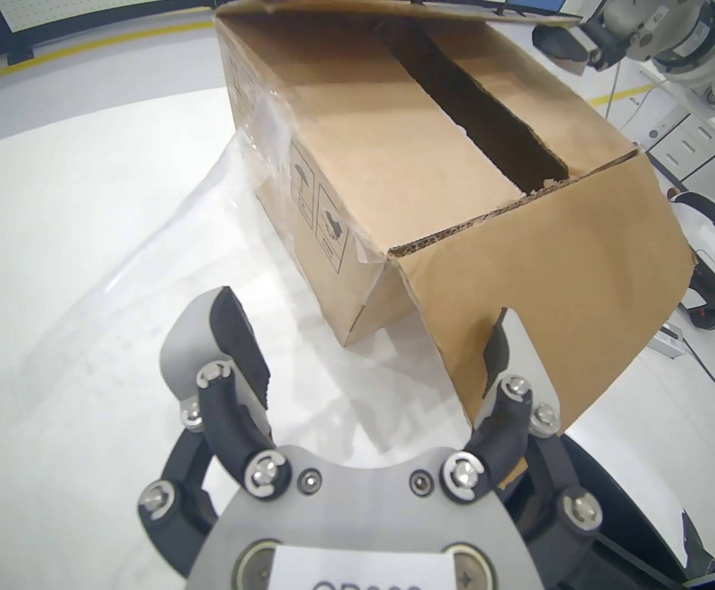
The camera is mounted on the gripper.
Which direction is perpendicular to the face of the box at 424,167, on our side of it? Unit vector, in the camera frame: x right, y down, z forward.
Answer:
(0.20, -0.40, -0.90)
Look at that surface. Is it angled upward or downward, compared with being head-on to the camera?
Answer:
Up.
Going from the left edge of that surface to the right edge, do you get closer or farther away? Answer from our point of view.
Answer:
Farther away.
